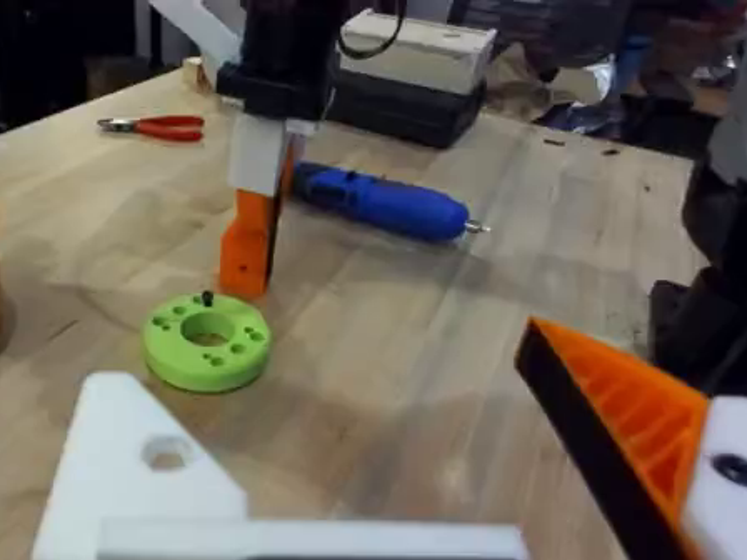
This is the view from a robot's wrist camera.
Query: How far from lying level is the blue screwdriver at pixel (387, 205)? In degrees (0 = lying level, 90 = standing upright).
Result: 1 degree
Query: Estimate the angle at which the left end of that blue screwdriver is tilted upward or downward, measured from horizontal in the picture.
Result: Up by 15 degrees
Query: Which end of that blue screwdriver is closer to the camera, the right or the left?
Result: Right
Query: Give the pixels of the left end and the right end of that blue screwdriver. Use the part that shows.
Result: (292, 179) and (488, 233)
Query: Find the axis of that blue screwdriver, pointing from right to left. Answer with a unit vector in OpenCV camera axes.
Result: x=-0.93, y=-0.31, z=0.21
